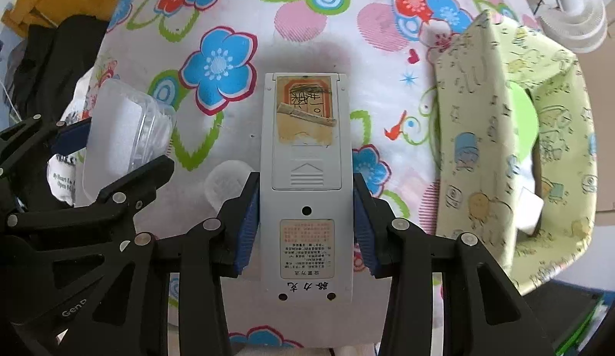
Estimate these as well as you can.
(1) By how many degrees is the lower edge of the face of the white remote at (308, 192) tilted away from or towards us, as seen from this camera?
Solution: 0 degrees
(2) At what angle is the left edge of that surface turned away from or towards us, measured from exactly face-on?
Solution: Towards by 1 degree
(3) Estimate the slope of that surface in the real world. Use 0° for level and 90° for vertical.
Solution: 4 degrees
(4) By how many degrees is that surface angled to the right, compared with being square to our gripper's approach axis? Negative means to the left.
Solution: 0
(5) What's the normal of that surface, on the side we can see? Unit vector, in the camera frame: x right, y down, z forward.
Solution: (0.01, -0.07, -1.00)
